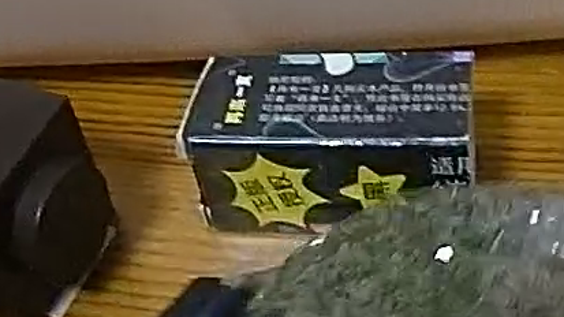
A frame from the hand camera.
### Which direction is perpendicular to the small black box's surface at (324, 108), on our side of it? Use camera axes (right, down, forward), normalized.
[-0.15, -0.69, -0.71]

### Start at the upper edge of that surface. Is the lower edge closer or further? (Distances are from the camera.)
Closer

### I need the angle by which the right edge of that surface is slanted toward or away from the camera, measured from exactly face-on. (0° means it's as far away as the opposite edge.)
10° toward

